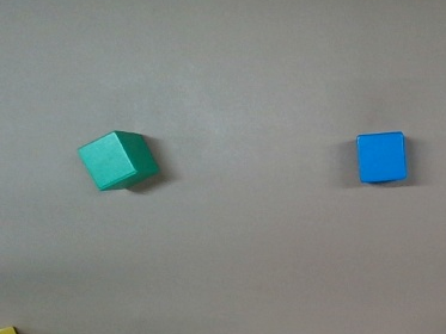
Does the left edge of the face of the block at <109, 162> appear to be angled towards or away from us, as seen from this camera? away
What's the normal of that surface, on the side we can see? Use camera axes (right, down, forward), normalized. (-0.36, 0.02, -0.93)
